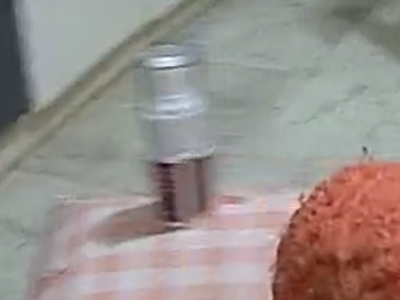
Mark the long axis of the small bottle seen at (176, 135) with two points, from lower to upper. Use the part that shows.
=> (187, 226) and (167, 45)
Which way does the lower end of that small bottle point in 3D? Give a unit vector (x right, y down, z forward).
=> x=0.11, y=0.92, z=0.37
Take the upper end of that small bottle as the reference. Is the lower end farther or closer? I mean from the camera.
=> Farther
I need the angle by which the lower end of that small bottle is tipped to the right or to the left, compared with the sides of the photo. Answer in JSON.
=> {"direction": "right", "degrees": 6}
